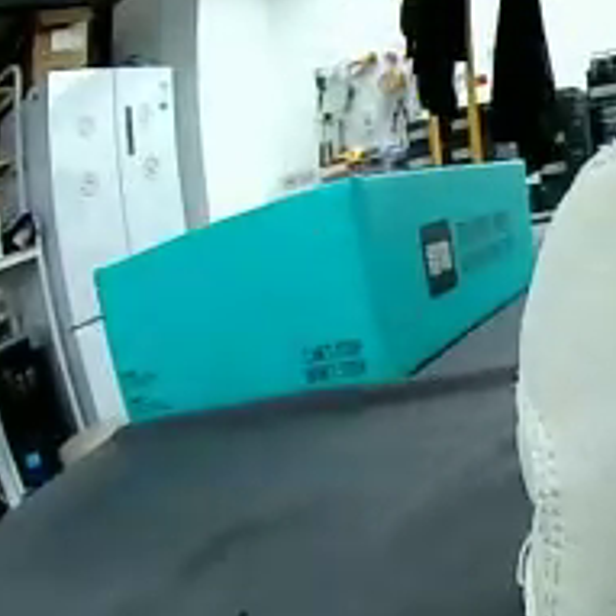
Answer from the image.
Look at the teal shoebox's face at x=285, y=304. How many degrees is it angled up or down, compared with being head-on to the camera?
16 degrees down
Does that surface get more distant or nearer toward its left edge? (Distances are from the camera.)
more distant
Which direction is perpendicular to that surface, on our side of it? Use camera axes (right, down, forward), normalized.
[-0.56, 0.23, -0.80]
